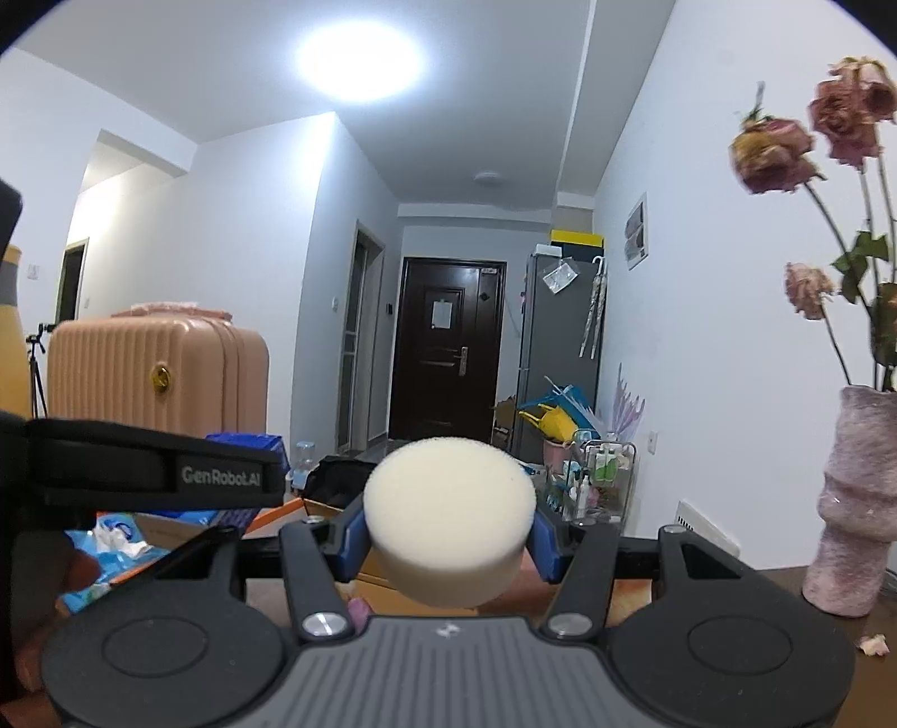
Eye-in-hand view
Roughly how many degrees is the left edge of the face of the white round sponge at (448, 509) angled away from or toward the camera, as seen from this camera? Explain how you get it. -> Normal (right, down, forward): x=0.00, y=-0.82, z=-0.57
Result: 0°.
